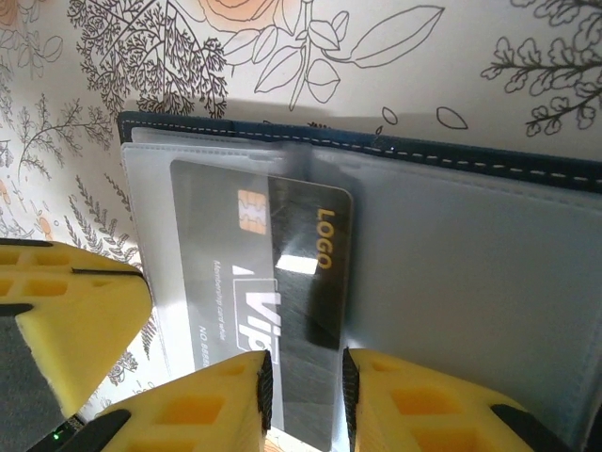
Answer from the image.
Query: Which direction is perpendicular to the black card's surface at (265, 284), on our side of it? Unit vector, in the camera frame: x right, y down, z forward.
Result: x=-0.49, y=0.33, z=-0.81
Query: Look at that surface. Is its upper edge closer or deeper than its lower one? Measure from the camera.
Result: closer
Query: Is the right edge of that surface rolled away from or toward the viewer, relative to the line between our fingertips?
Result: toward the viewer
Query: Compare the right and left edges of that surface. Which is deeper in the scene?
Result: the left edge
